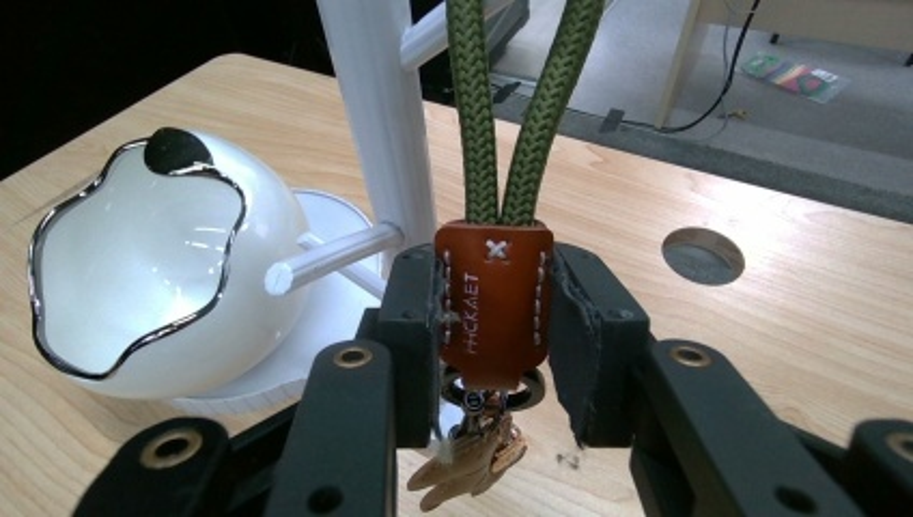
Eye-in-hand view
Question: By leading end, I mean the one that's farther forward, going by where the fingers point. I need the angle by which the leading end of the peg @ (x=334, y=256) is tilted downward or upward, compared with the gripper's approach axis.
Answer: 3° down

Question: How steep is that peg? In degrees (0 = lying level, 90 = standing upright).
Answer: 34°

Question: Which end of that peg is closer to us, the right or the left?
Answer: left

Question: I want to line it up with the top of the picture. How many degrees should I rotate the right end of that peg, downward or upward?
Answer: turn it 22° down

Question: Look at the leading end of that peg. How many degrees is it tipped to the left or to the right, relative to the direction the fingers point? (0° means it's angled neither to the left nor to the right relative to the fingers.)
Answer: 21° right

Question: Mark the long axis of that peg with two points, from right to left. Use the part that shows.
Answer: (x=401, y=229) and (x=263, y=285)

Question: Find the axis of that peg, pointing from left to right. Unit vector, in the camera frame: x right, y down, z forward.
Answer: [0.36, -0.24, 0.90]

